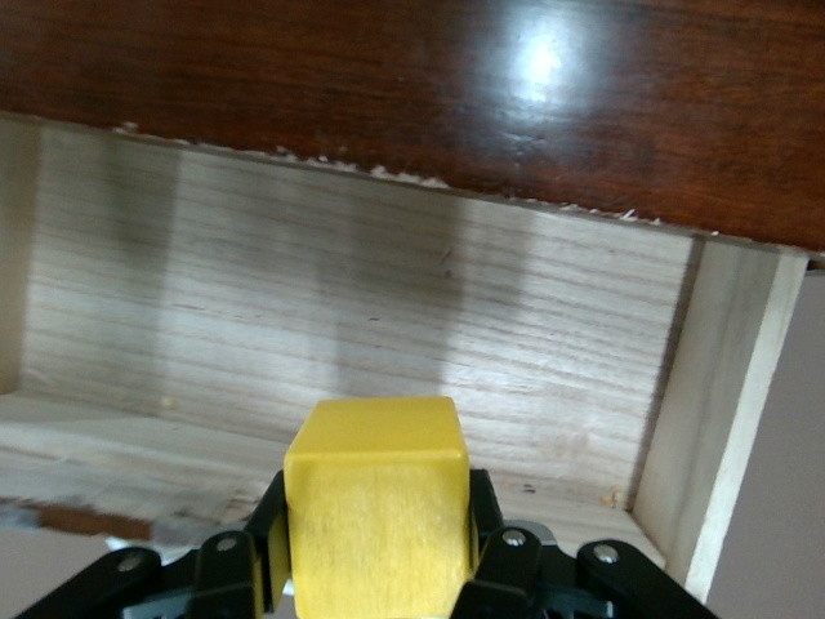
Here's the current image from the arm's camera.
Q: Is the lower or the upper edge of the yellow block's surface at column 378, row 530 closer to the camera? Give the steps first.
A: Normal (right, down, forward): x=-0.01, y=0.08, z=-1.00
Result: Upper
